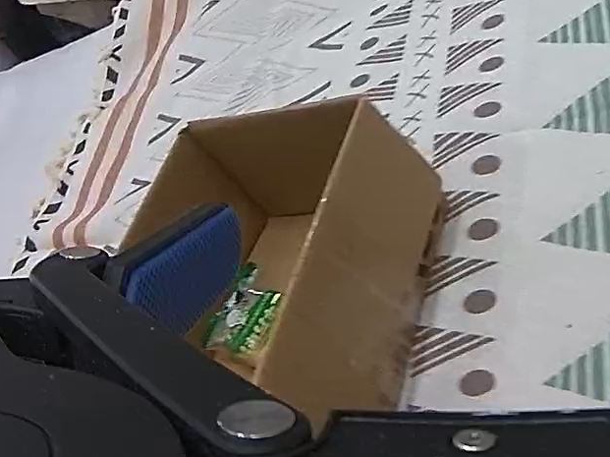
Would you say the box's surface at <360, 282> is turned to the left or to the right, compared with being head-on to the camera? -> To the right
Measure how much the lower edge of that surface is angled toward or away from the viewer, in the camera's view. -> 5° toward the viewer
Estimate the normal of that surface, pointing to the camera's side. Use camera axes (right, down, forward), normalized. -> [0.70, -0.09, -0.71]
